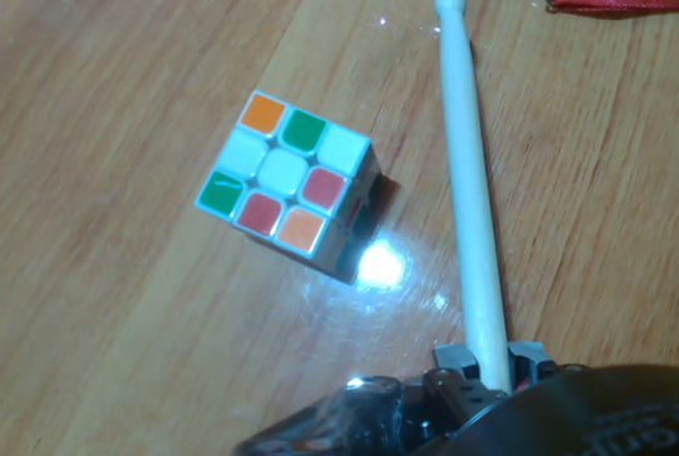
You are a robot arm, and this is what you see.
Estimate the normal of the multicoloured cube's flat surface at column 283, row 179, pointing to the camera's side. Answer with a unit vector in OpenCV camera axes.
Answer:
(-0.16, -0.19, -0.97)
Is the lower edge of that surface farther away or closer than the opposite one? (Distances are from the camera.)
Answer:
Closer.
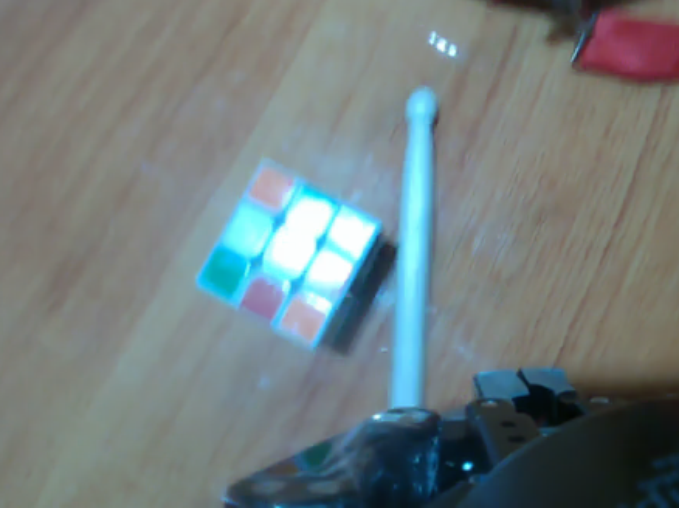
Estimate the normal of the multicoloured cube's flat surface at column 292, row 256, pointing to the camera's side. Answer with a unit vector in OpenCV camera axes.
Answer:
(-0.09, -0.05, -0.99)
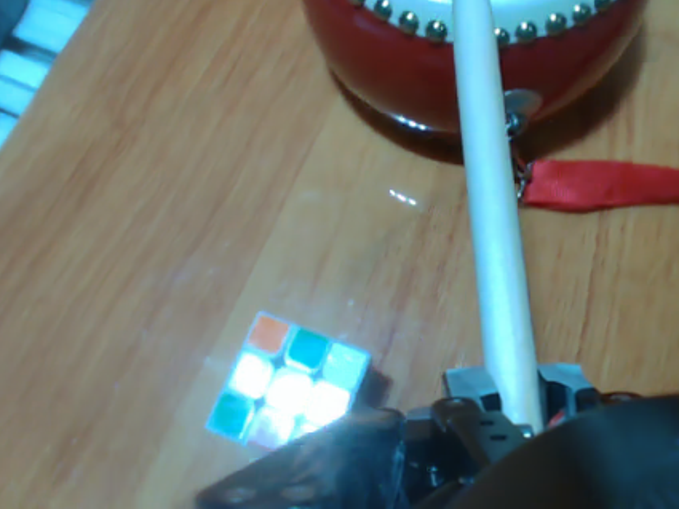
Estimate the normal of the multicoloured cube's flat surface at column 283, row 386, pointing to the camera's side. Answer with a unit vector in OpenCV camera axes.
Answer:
(-0.05, -0.26, -0.96)
